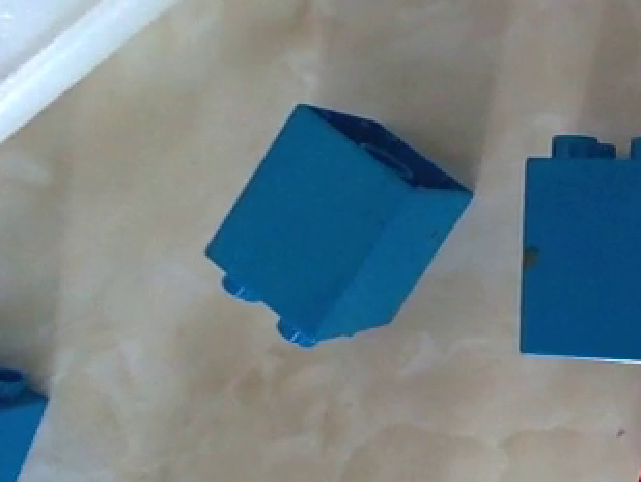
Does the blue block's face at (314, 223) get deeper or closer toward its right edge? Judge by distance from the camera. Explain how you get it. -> Normal (right, down, forward): (-0.50, 0.01, -0.87)
Result: closer
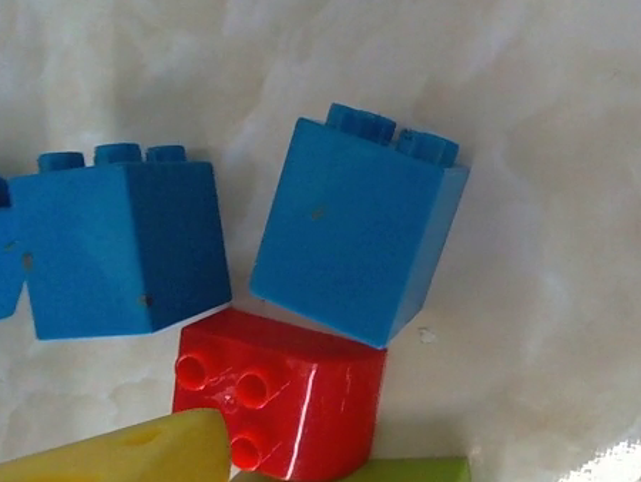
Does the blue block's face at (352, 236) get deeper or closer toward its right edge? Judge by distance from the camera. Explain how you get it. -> Normal (right, down, forward): (-0.36, 0.12, -0.92)
Result: closer
